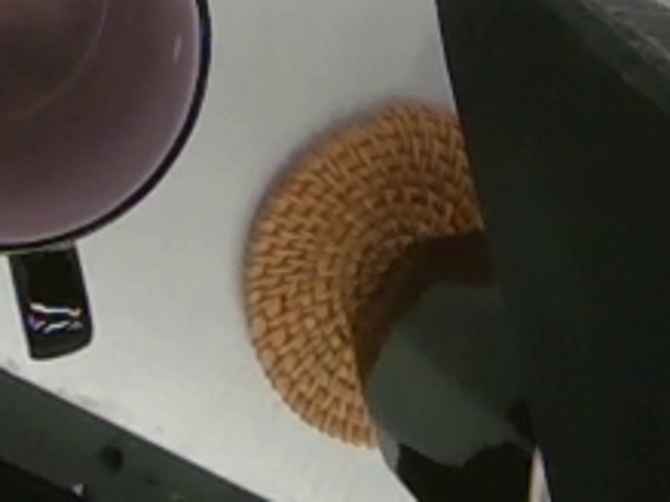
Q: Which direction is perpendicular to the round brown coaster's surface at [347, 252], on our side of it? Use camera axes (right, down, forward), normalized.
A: [0.40, 0.29, -0.87]
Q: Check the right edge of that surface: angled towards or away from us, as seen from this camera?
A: Away from us
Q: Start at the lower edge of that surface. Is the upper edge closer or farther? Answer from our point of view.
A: Closer
